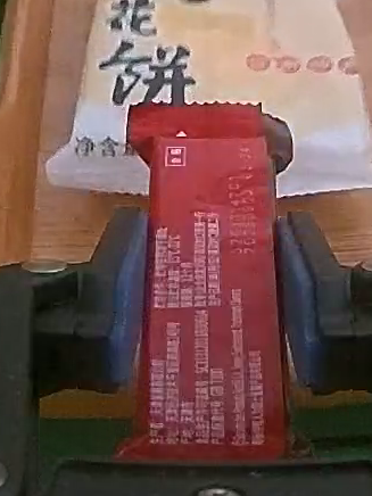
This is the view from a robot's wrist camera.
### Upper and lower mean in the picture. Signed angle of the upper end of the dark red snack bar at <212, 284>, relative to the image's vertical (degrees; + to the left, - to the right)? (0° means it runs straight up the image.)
1

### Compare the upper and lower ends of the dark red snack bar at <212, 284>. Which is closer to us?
lower

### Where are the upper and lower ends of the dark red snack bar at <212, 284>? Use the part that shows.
<210, 104> and <214, 463>

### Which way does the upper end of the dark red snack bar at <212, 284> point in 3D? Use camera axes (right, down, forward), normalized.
x=0.01, y=-0.78, z=0.62

